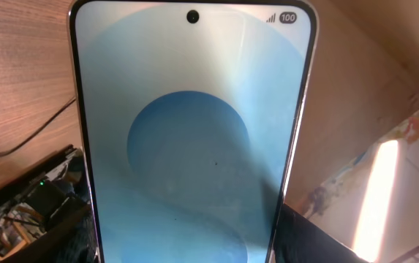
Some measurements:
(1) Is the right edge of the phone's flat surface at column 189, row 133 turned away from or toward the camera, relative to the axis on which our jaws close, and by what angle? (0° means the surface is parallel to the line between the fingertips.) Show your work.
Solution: Normal (right, down, forward): [0.08, 0.33, -0.94]
Line between the fingertips: [0.99, 0.01, 0.10]
Result: toward the camera by 1°
